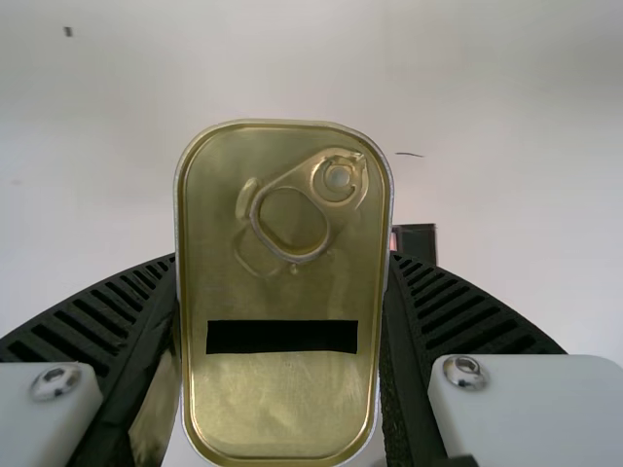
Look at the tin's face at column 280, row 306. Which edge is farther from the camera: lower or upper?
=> lower
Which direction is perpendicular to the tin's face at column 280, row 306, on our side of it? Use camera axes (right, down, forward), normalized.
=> (0.08, 0.12, -0.99)
